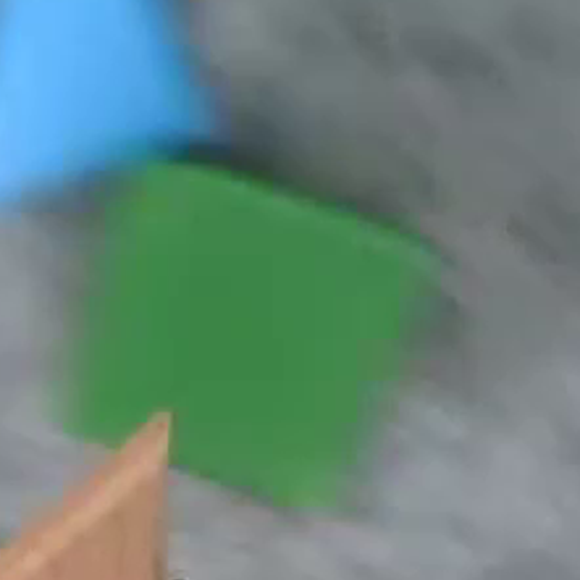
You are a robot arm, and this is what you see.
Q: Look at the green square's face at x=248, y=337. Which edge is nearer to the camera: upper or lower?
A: Upper.
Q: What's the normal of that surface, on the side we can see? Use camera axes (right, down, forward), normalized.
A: x=0.12, y=0.34, z=-0.93
